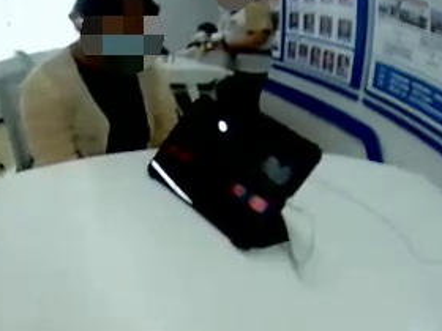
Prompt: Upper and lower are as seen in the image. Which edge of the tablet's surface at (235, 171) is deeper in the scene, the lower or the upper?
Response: the upper edge

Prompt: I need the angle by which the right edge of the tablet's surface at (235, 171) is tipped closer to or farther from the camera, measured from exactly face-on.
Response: 35° closer to the camera

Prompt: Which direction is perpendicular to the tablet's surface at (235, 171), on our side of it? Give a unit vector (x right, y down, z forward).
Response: [-0.56, -0.41, -0.72]

